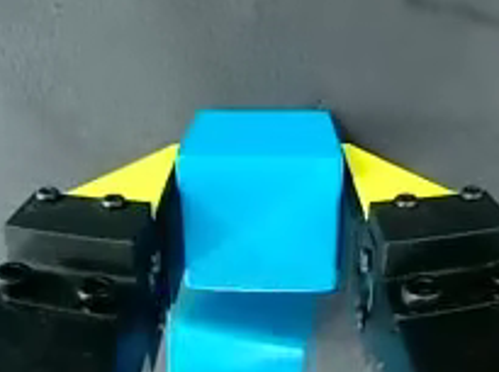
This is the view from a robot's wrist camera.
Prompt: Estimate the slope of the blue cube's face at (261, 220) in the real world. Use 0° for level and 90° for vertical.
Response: 8°

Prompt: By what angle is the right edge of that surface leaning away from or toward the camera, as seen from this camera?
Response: Toward by 4°

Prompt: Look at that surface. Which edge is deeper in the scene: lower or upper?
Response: Lower

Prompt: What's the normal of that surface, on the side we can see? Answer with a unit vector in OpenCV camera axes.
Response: x=-0.08, y=0.37, z=-0.93

